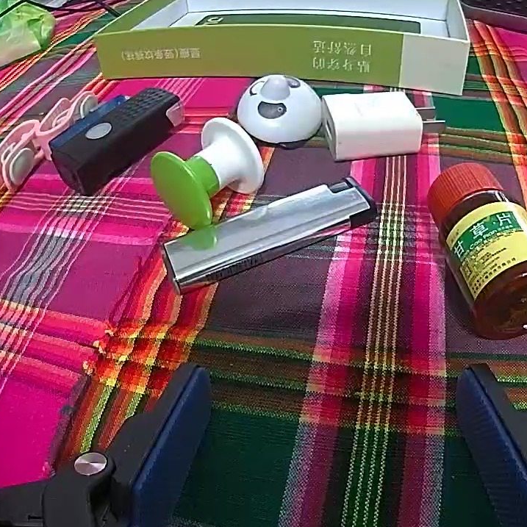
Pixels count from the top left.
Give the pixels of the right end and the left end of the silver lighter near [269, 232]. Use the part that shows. [370, 192] and [168, 274]
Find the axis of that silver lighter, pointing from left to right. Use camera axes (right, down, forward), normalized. [0.90, -0.38, 0.19]
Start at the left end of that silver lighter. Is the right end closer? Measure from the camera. No.
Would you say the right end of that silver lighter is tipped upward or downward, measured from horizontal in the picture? Up.
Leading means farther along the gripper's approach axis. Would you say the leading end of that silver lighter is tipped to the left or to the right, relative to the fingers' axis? Right.
